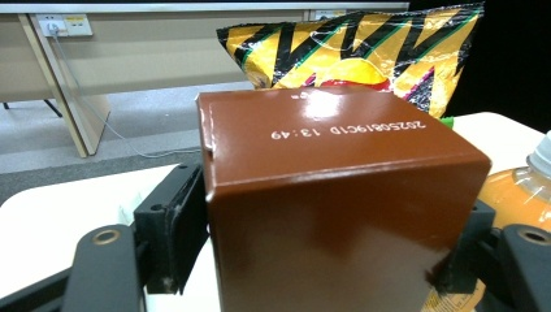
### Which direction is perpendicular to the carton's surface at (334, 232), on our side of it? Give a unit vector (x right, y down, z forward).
(0.19, 0.51, -0.84)

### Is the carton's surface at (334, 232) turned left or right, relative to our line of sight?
right

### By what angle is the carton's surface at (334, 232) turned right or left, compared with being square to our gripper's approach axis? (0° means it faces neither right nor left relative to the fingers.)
11° right

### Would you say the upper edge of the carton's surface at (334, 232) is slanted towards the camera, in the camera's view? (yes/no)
yes

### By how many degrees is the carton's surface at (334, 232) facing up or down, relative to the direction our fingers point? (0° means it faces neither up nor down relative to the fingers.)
14° down

